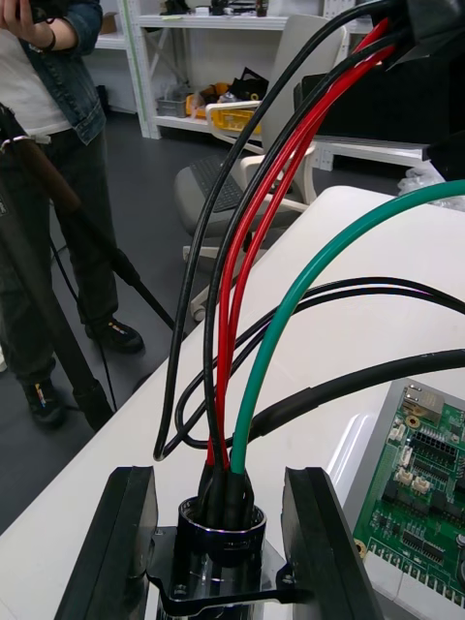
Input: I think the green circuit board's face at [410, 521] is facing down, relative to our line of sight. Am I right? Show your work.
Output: Normal (right, down, forward): (-0.06, -0.76, -0.65)
Result: No.
